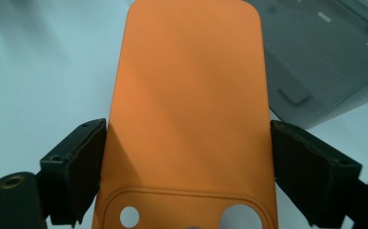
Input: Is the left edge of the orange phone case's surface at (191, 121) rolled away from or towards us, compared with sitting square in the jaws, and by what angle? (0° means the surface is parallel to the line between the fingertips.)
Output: 2° away from us
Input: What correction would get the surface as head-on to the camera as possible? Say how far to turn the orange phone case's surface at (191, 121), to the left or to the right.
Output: Turn it 6° to the left
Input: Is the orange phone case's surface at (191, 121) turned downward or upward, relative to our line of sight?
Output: Upward
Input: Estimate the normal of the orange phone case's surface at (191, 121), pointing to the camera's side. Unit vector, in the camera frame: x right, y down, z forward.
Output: (0.06, -0.32, -0.94)
